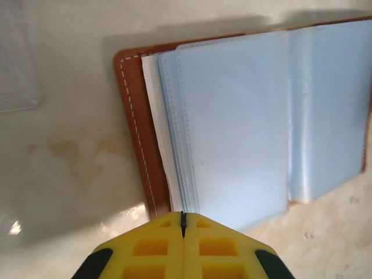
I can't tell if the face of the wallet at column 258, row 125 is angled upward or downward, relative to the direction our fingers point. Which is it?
Up
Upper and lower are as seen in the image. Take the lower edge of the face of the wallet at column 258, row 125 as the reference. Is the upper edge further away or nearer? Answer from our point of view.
Nearer
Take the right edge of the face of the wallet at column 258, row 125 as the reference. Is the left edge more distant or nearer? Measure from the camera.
Nearer
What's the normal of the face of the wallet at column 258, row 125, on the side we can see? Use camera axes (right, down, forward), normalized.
x=0.40, y=0.22, z=-0.89
